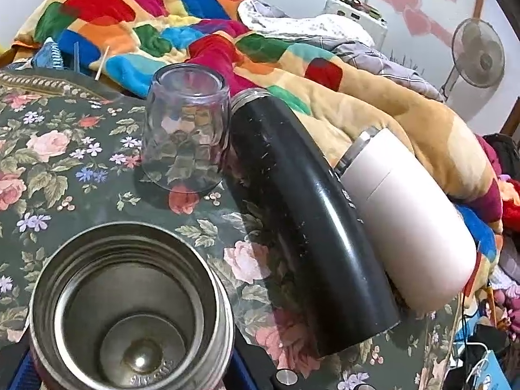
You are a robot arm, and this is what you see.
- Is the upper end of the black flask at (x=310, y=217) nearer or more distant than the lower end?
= more distant
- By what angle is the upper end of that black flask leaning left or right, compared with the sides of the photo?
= 24° left
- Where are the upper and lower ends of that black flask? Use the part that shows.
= (x=242, y=99) and (x=354, y=345)
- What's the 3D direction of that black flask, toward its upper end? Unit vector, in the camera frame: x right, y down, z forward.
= (-0.35, -0.79, 0.51)
